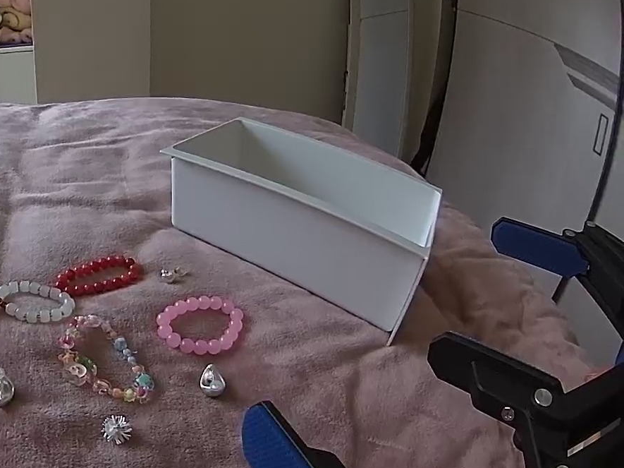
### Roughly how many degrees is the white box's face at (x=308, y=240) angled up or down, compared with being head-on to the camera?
30° down

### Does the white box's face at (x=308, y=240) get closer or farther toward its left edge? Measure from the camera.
farther

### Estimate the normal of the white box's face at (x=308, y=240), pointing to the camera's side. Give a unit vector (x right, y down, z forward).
x=-0.38, y=0.46, z=-0.80

